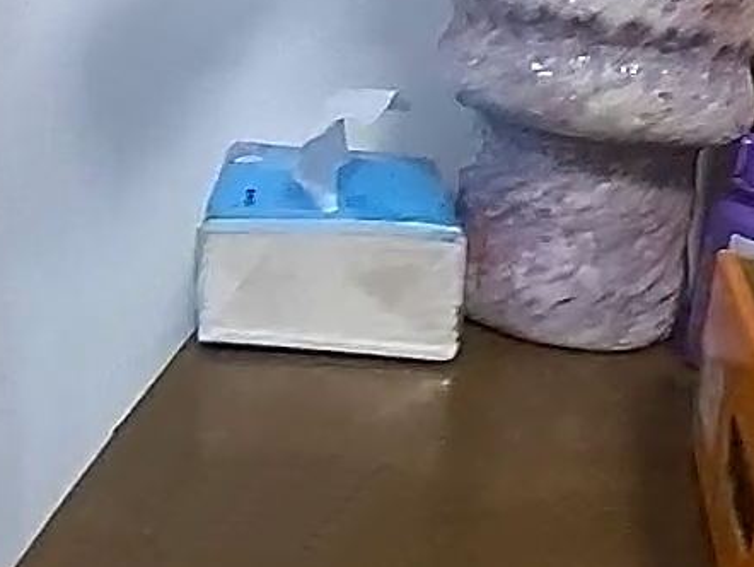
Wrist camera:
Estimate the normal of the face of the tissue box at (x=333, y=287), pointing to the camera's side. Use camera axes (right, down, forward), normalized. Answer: x=0.04, y=0.29, z=-0.96
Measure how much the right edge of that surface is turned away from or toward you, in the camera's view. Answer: 0°
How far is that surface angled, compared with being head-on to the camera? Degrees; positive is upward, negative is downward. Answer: -17
